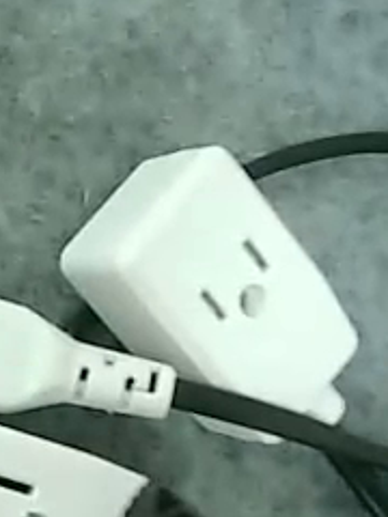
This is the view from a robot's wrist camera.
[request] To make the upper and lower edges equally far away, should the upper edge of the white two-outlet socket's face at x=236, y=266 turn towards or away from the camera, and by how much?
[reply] turn it towards the camera by 1 deg
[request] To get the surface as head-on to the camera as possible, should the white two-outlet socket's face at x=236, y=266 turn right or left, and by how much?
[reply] turn it left by 41 deg
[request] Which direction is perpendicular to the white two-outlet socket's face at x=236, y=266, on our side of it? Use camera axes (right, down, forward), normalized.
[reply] (0.62, -0.02, -0.78)
